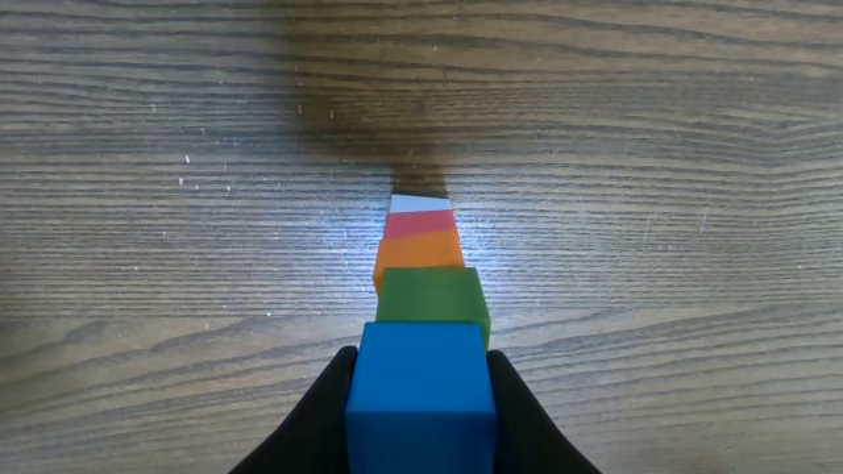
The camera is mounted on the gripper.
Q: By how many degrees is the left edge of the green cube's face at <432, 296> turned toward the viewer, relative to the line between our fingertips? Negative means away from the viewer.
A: -2
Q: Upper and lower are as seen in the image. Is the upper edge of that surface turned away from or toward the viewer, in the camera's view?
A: Away
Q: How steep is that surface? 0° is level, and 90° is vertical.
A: 83 degrees
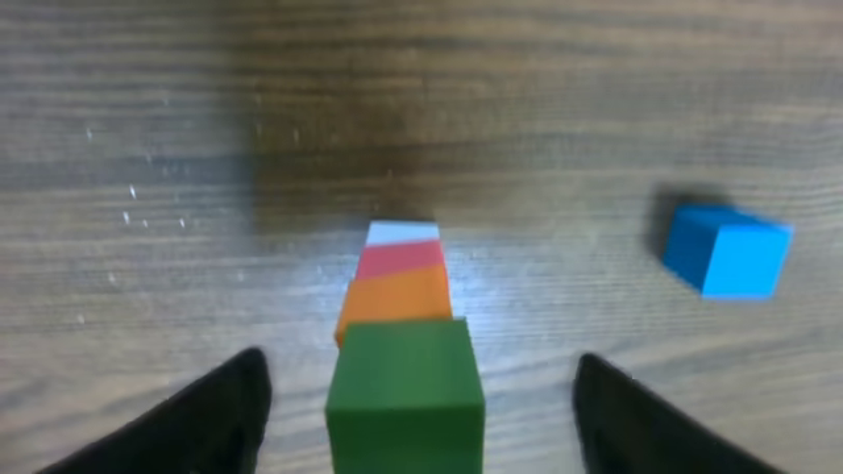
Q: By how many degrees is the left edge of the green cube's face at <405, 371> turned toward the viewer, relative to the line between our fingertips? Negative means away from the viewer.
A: -4
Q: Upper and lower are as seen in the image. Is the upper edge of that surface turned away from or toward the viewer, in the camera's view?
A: Away
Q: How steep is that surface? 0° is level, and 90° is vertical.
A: 86 degrees
